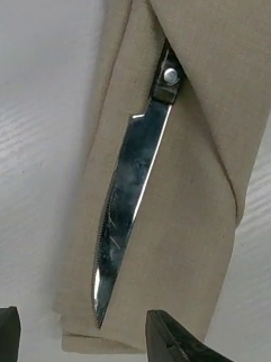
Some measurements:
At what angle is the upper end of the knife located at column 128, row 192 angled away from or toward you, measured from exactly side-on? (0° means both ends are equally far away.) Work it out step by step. Ends: upper column 174, row 46; lower column 87, row 324
Axis, lower to upper (right, down, forward): (0.30, -0.95, -0.07)
Result: 6 degrees toward
